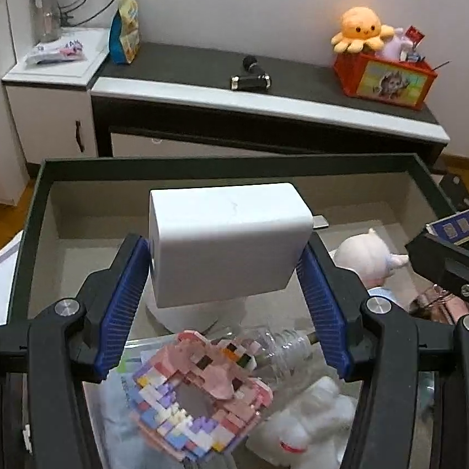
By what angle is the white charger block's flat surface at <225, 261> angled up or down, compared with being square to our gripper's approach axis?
down by 23 degrees
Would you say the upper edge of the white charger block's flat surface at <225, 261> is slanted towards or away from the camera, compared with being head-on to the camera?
towards the camera
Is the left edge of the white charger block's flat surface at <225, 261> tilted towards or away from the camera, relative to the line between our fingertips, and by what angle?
towards the camera by 11 degrees
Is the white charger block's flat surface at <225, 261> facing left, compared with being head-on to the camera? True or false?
false
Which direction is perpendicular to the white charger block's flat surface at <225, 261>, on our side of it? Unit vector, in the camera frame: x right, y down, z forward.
x=0.24, y=0.77, z=-0.60
